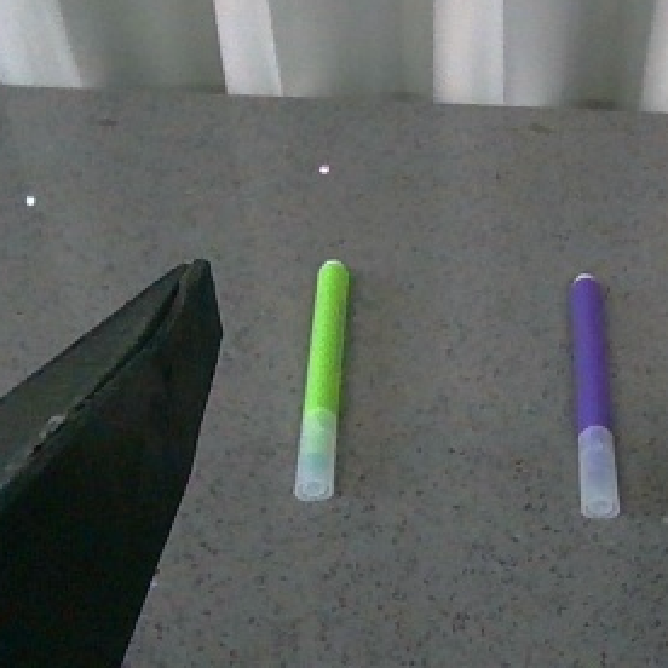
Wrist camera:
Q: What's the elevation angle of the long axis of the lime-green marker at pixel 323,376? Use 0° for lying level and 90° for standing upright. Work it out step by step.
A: Ends: upper 333,260; lower 313,500
Axis, lower to upper (right, down, forward): (0.04, -0.73, 0.69)
Up: (-0.07, -0.71, -0.70)
Result: 2 degrees
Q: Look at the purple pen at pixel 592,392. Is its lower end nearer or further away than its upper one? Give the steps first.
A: Ends: lower 602,517; upper 583,274
Axis, upper to lower (right, down, forward): (-0.15, 0.71, -0.69)
Result: nearer
